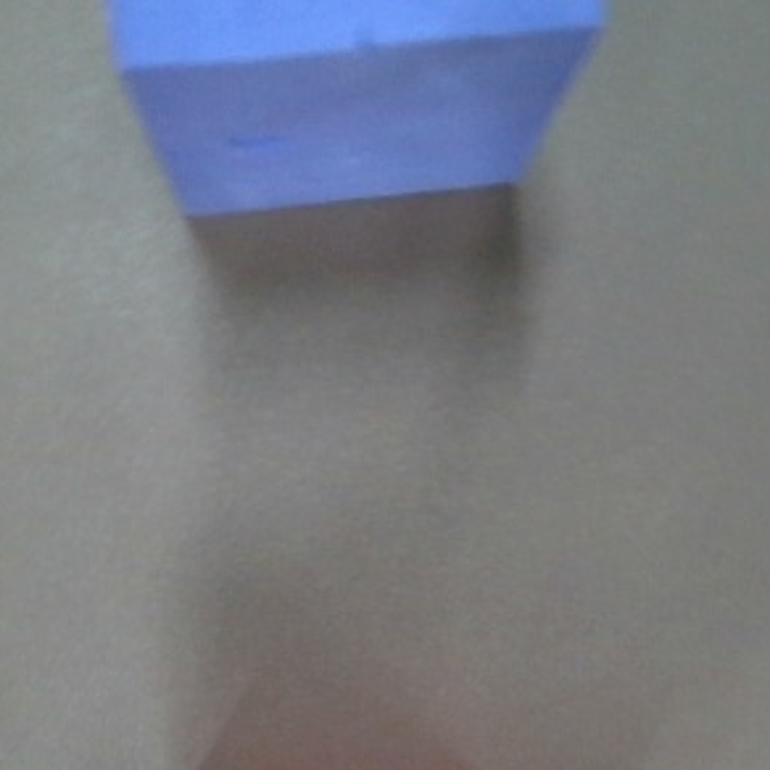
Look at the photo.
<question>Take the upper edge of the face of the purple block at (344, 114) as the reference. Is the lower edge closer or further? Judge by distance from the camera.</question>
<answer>further</answer>
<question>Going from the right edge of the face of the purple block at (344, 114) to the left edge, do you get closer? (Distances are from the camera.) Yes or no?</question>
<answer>yes</answer>
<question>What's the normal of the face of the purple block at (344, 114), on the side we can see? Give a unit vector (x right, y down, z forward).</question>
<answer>(0.12, 0.98, -0.14)</answer>
